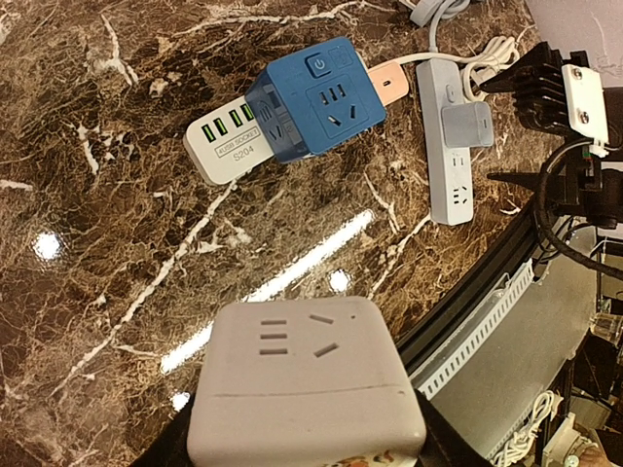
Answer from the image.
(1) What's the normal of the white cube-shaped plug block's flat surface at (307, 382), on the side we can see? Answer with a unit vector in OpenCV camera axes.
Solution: [0.00, -0.91, -0.41]
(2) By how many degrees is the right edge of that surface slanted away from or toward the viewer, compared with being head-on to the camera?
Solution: 0°
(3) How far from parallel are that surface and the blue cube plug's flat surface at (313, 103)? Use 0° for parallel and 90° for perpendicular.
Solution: 74°
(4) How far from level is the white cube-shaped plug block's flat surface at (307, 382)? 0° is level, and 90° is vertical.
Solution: 75°
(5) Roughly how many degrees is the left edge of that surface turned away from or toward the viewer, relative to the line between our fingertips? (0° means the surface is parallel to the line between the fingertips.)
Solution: 1° toward
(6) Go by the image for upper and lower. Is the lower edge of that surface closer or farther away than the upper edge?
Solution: closer
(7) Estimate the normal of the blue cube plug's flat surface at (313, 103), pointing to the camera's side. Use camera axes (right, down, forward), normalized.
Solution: [0.38, 0.12, -0.92]
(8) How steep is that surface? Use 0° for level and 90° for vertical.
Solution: 2°
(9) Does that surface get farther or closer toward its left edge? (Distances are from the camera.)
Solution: closer
